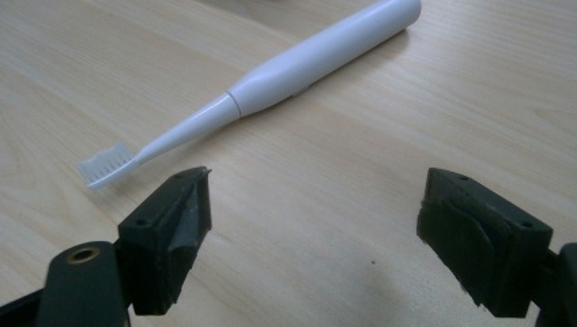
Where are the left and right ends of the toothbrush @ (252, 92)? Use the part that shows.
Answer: (87, 183) and (420, 1)
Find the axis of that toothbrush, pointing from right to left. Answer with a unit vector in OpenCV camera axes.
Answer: x=-0.82, y=0.52, z=-0.25
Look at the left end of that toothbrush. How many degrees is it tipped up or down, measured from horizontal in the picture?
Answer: 29 degrees down
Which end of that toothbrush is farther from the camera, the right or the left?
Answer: Right
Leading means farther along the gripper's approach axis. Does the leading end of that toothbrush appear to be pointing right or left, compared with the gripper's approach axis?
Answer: Right
